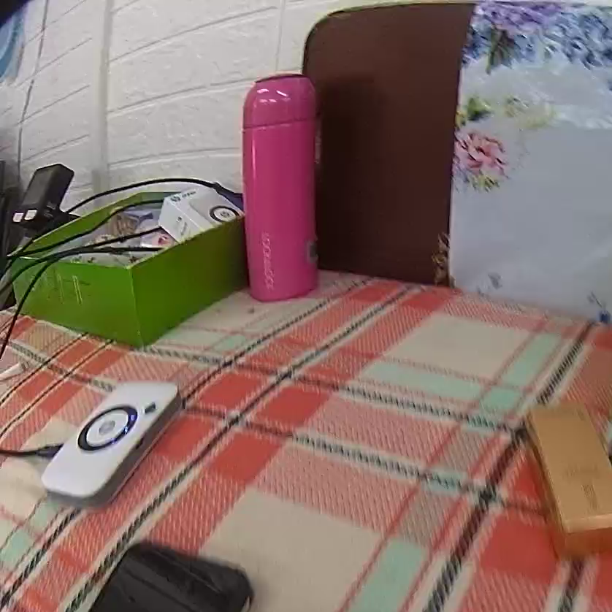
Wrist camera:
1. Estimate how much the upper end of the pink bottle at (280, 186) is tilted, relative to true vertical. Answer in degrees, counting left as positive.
1
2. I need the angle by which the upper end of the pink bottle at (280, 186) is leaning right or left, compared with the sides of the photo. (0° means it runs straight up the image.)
Left by 3 degrees.
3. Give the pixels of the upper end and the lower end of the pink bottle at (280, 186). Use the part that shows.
(278, 75) and (290, 297)
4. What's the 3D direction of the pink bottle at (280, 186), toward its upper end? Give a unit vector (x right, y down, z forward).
[-0.15, -0.93, -0.33]
